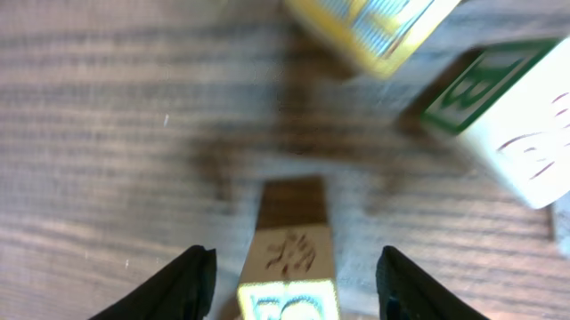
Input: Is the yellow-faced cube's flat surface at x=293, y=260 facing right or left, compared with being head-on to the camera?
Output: left
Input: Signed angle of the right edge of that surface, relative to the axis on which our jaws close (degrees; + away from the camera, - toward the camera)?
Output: -8
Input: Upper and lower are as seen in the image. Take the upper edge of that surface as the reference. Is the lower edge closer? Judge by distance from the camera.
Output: yes
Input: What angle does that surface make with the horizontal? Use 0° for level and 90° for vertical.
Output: 88°
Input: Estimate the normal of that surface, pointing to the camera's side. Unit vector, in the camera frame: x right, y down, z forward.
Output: (-0.13, -0.95, -0.27)
